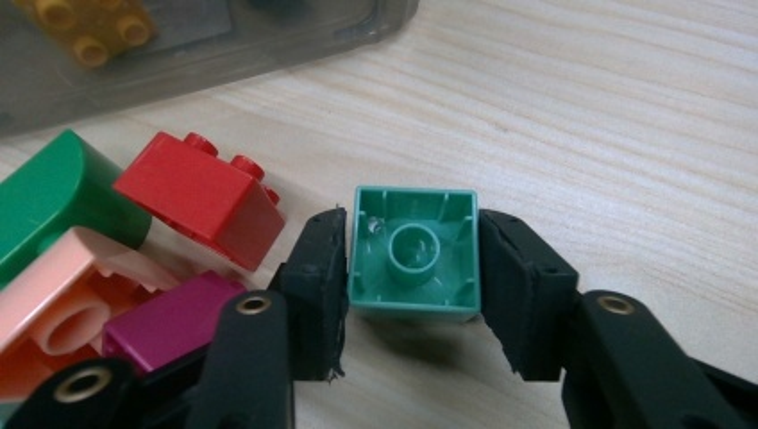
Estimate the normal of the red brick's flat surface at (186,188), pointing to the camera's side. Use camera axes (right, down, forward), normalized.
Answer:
x=-0.01, y=-0.35, z=-0.94
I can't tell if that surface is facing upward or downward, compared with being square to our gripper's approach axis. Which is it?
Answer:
Upward.
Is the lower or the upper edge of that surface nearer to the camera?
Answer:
The lower edge.
